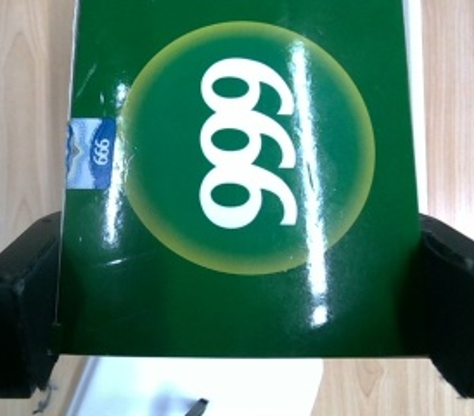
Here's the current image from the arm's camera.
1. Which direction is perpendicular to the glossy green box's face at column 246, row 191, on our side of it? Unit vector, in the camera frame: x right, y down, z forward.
x=0.09, y=-0.11, z=-0.99
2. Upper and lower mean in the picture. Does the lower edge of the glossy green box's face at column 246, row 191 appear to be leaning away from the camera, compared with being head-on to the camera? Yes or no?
no
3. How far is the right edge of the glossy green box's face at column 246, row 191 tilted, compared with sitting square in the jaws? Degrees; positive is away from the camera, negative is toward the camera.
-1
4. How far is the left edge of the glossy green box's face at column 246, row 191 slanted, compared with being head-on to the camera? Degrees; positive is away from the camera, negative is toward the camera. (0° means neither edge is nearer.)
-6
